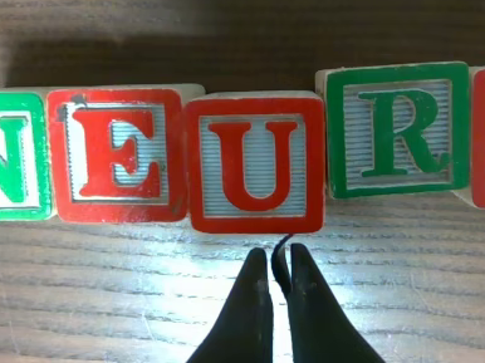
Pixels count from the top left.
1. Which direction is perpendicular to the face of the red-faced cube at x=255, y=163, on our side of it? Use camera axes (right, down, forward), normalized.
x=-0.10, y=0.25, z=-0.96
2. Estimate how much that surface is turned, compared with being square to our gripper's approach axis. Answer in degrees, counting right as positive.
-2
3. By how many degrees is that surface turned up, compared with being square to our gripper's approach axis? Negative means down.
16
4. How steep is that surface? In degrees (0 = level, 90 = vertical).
0 deg
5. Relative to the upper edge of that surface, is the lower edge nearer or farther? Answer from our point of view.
Farther
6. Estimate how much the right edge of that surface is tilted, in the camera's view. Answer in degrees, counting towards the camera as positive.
4
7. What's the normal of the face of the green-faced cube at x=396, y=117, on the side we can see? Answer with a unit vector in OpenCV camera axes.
x=-0.10, y=0.26, z=-0.96
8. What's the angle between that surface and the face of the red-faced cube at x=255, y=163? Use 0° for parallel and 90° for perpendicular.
0 deg
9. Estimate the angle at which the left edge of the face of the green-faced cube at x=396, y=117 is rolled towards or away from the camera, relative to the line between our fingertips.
Away by 2 deg
